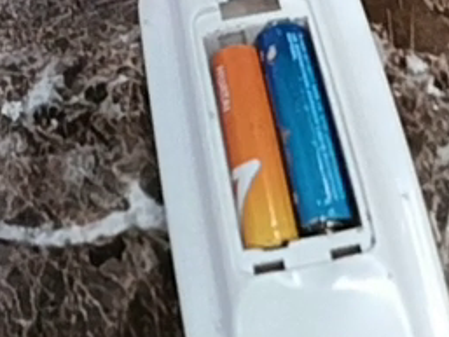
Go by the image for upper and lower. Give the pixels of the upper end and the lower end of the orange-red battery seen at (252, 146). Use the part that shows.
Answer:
(233, 45) and (271, 247)
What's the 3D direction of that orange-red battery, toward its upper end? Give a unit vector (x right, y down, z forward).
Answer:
(-0.15, -0.91, 0.38)
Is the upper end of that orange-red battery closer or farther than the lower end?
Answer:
farther
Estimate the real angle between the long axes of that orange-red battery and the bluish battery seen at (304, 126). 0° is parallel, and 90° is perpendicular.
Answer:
2°
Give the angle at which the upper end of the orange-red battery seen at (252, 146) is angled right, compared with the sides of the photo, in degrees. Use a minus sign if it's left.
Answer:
-11
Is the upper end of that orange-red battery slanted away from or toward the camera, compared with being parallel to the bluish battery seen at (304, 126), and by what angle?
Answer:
away from the camera by 2°
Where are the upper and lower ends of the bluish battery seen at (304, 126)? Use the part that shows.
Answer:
(277, 23) and (329, 230)
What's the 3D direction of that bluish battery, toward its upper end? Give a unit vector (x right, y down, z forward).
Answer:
(-0.18, -0.92, 0.35)
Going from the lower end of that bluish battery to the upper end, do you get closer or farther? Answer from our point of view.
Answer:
farther
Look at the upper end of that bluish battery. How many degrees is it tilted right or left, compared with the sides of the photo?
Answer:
left by 14°
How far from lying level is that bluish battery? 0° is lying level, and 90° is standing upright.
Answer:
2°
